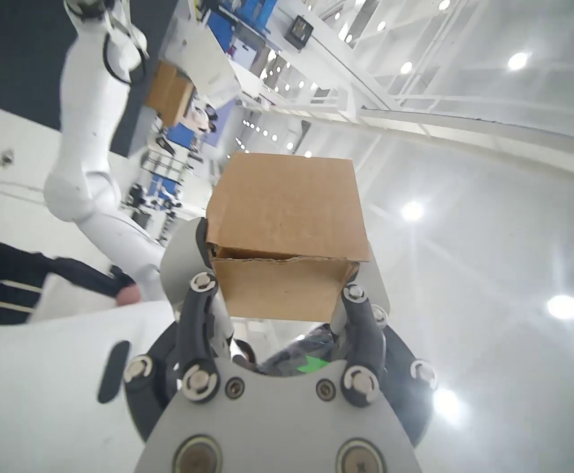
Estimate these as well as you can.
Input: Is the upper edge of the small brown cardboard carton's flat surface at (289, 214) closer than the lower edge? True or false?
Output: false
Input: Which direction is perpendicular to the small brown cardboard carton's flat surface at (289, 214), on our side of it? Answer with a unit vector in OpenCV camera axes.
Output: x=0.05, y=-0.59, z=-0.81
